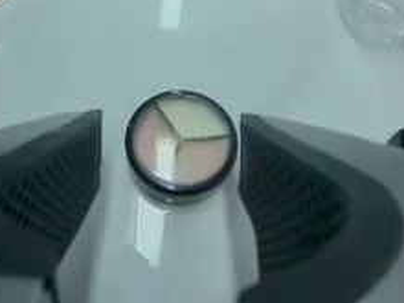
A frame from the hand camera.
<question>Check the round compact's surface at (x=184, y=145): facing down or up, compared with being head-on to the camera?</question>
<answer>Up.</answer>
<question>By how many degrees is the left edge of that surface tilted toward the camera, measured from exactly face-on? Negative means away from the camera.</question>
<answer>6</answer>
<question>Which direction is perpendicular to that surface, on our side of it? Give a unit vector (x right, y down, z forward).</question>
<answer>x=0.14, y=-0.34, z=-0.93</answer>
